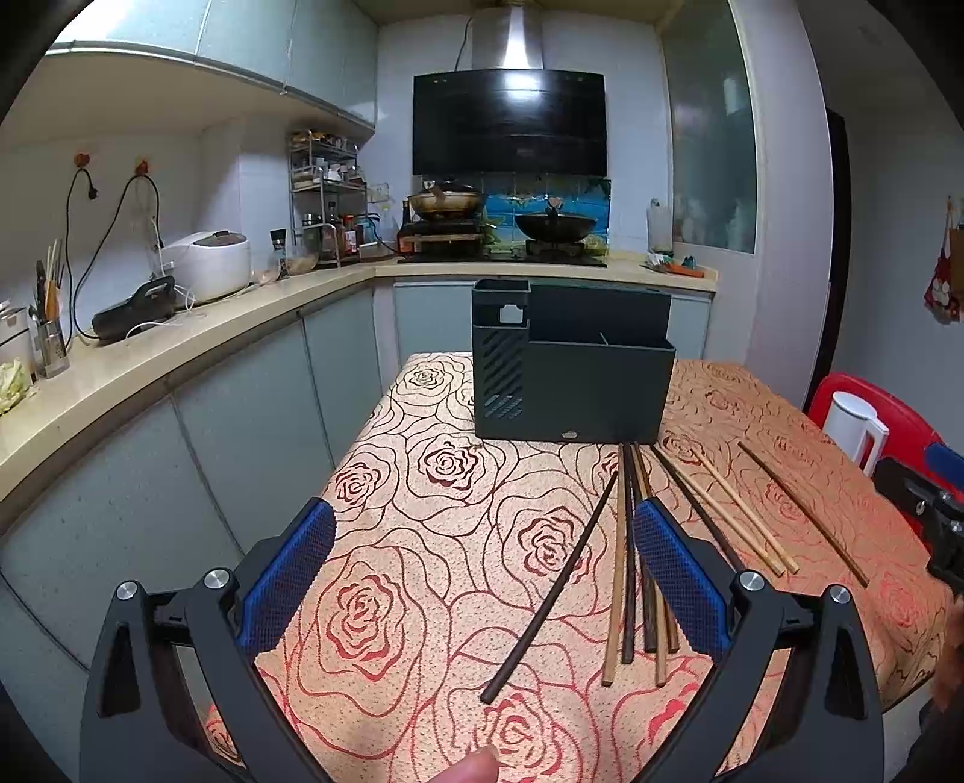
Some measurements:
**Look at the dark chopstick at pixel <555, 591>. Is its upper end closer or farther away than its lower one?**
farther away

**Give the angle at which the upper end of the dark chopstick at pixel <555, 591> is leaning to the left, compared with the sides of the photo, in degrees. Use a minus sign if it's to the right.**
-30

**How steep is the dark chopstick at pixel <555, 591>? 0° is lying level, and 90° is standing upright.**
0 degrees

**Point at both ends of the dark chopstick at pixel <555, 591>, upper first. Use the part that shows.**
<616, 471> and <482, 702>

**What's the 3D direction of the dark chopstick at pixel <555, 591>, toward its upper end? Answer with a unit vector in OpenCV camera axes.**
(0.53, -0.37, 0.76)

